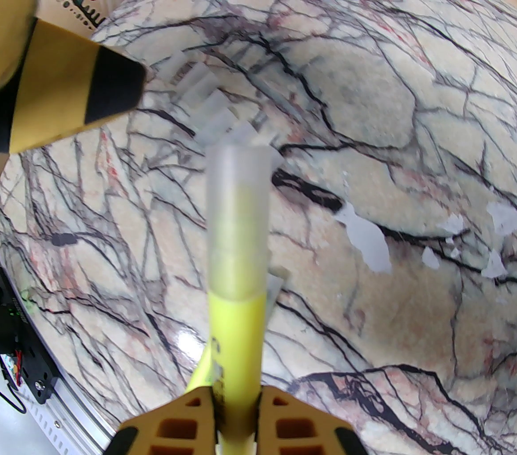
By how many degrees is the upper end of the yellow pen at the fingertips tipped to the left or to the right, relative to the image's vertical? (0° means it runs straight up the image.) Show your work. Ends: upper [238, 144]; lower [237, 454]
Result: 0 degrees.
